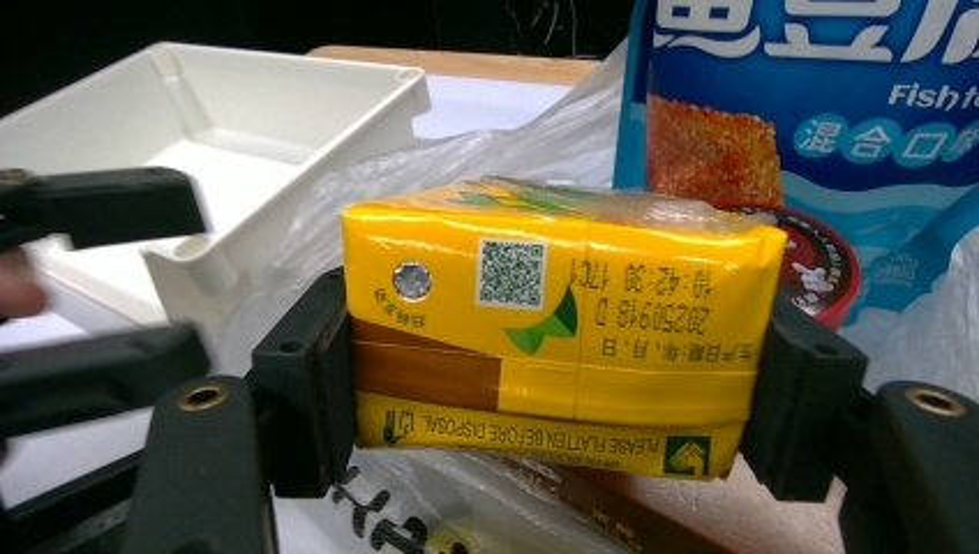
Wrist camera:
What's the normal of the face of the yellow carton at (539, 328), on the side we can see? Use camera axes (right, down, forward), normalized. (-0.13, 0.27, -0.95)
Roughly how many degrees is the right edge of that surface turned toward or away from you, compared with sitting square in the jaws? Toward by 8°
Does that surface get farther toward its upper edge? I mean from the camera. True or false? False
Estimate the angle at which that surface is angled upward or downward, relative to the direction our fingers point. Up by 1°
